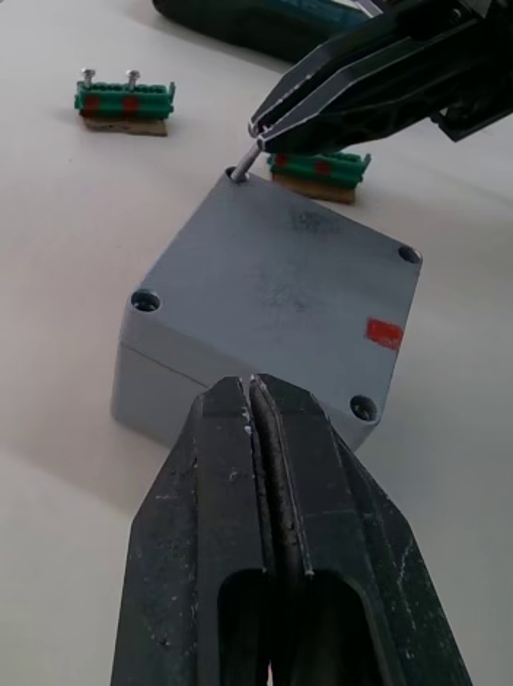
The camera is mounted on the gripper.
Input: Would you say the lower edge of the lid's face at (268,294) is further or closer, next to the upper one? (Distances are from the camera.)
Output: closer
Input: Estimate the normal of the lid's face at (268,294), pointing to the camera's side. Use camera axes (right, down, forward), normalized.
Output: (0.29, -0.57, -0.77)
